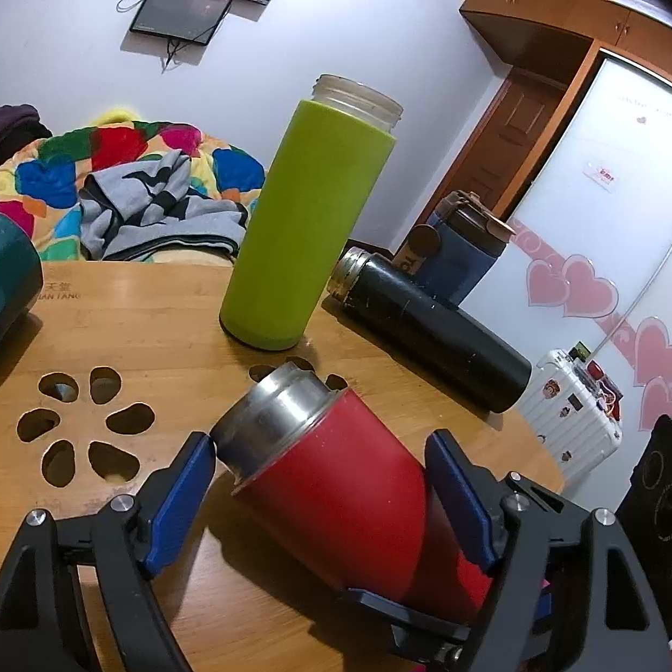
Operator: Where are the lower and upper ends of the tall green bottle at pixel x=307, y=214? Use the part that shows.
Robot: x=255, y=347 and x=366, y=86
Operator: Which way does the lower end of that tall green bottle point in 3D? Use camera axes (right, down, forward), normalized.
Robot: [-0.41, 0.75, 0.53]
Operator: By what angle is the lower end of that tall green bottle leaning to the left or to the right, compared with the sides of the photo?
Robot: 23 degrees to the left
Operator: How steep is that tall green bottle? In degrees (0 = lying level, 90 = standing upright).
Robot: 89 degrees
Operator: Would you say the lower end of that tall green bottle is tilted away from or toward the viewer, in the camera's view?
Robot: Away from the viewer
